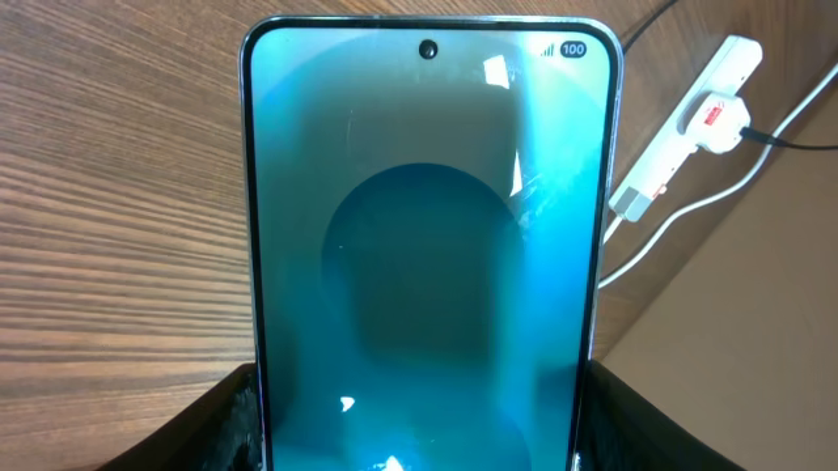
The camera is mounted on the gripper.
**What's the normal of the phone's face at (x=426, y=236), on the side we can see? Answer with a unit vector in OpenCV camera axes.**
(-0.03, 0.19, -0.98)

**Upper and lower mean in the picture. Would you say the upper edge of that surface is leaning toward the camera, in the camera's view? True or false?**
True

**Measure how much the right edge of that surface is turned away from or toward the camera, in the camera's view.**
1° toward

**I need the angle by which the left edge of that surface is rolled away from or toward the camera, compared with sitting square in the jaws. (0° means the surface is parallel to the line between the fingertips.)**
2° away

